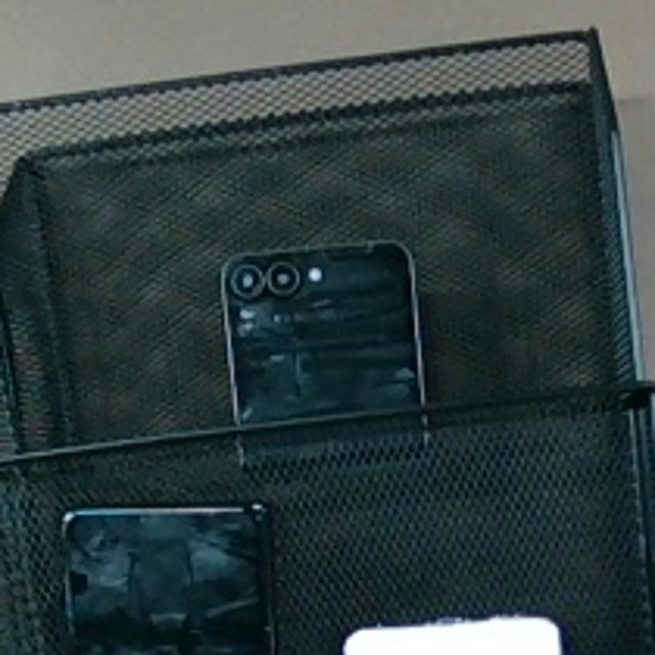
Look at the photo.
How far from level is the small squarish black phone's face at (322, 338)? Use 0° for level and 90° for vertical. 1°.
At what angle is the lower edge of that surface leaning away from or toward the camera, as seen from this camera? Toward by 7°.
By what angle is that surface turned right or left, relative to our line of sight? Left by 8°.
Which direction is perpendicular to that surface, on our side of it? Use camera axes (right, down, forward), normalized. [-0.13, -0.13, -0.98]
